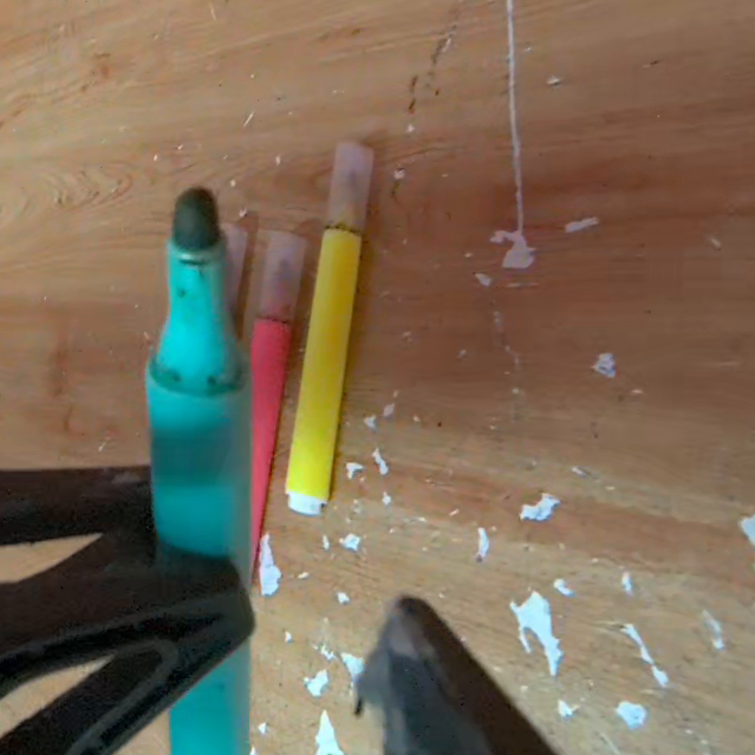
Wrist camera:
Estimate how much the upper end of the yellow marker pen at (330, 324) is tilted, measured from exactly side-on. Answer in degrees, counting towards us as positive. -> -12
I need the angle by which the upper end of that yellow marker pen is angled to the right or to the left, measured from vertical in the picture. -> 8 degrees to the right.
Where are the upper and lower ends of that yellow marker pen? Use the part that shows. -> (355, 143) and (304, 514)
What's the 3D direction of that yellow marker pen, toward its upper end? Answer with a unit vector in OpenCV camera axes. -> x=0.15, y=-0.98, z=0.15
